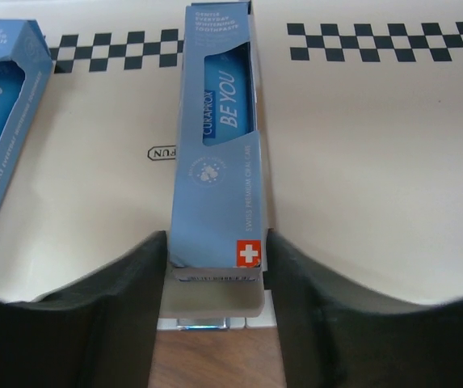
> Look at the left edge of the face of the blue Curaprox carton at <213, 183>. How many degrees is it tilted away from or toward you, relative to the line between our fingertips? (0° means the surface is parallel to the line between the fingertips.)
away from me by 4°
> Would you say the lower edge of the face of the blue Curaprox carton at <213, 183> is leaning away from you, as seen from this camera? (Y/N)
N
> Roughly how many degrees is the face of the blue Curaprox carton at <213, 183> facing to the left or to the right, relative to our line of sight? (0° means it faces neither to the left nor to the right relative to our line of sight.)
to the left by 6°
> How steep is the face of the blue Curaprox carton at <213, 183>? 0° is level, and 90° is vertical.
3°
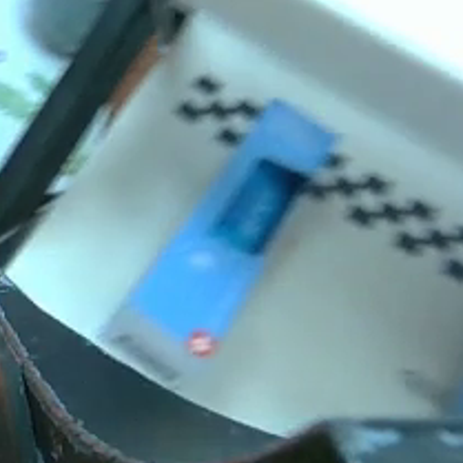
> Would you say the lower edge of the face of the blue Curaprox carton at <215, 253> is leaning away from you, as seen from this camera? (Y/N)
N
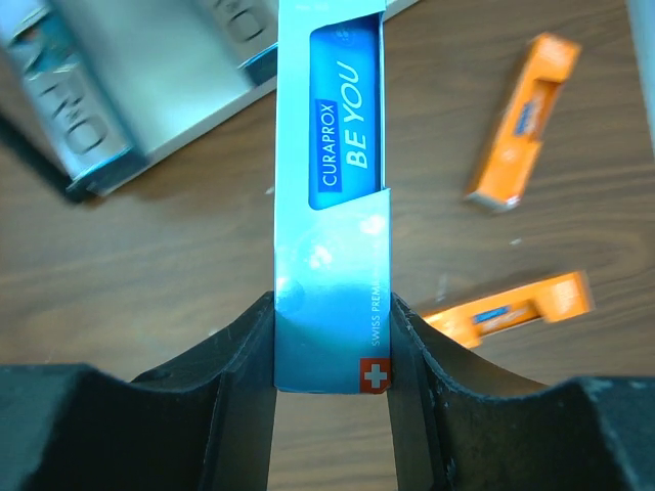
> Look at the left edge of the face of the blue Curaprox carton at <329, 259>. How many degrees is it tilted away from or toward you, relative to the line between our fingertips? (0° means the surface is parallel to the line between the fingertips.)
toward me by 1°
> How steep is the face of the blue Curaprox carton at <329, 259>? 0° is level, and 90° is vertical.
3°
